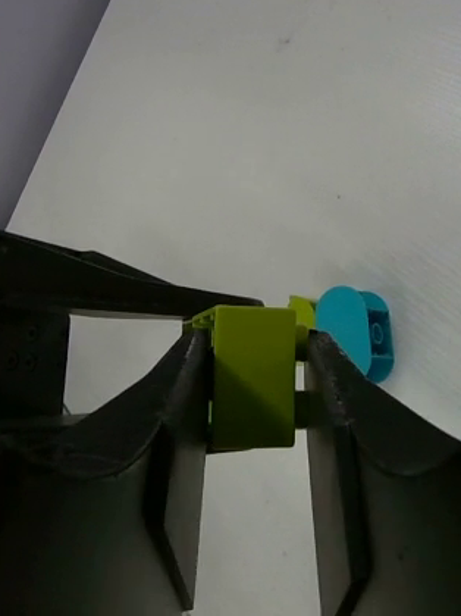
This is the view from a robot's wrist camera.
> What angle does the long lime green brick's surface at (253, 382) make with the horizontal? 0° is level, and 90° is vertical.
49°
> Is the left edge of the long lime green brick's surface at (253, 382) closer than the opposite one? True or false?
true
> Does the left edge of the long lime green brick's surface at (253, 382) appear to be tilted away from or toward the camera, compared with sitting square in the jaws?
toward
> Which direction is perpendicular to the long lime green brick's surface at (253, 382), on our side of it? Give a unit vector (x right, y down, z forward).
x=0.12, y=-0.14, z=-0.98
